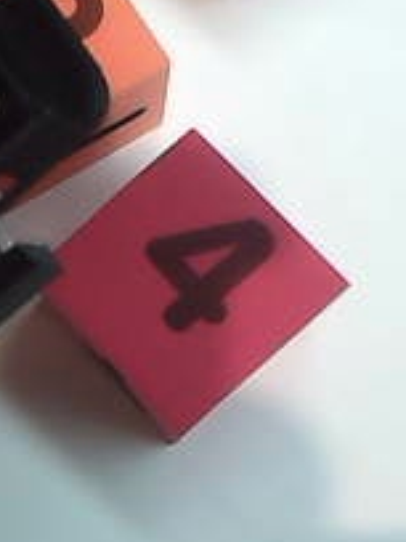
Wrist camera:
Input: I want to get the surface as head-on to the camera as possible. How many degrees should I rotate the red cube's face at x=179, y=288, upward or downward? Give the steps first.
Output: Normal (right, down, forward): (0.09, -0.17, -0.98)
Result: Turn it down by 9 degrees.
